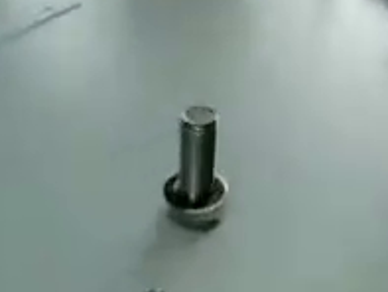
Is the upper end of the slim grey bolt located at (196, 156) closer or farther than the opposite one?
closer
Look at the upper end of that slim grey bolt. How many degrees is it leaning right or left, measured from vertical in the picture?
2° right
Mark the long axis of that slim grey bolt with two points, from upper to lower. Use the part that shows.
(198, 106) and (194, 206)
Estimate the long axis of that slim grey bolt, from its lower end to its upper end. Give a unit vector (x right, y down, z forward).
[0.03, -0.82, -0.58]
